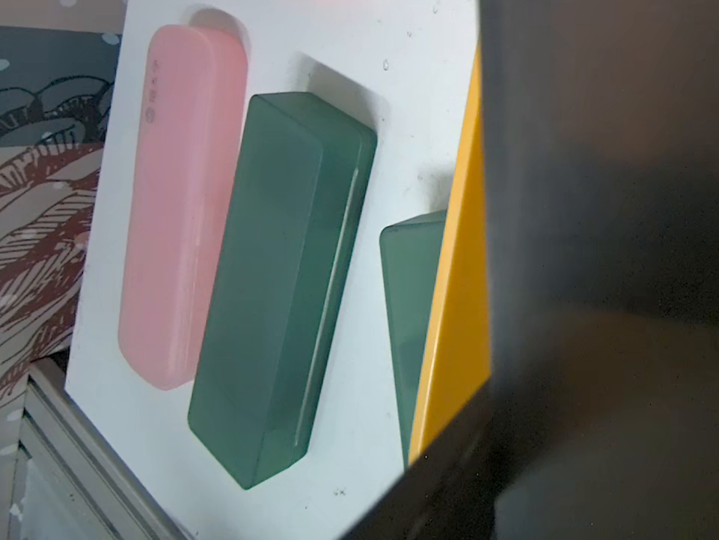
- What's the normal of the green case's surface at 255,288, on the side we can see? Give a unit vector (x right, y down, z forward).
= x=-0.79, y=0.23, z=-0.57
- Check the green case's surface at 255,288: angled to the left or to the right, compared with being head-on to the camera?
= Left
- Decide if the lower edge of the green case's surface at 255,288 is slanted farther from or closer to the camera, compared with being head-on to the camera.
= Farther
